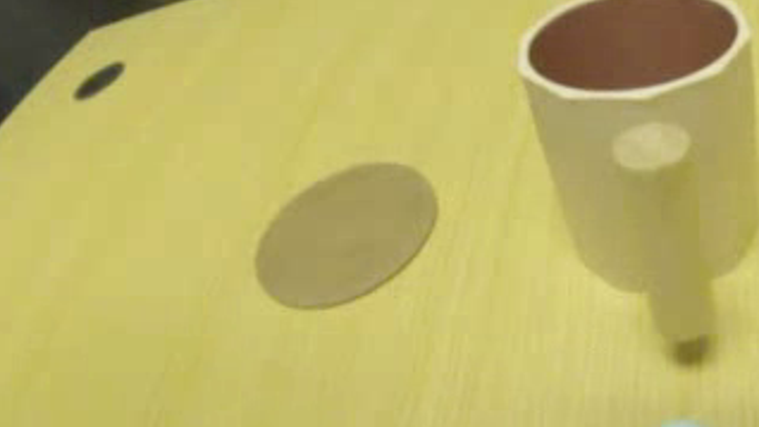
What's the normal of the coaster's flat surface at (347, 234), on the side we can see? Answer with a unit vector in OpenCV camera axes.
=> [-0.37, -0.70, -0.61]
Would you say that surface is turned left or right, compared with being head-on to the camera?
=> left
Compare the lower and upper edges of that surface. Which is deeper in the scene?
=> upper
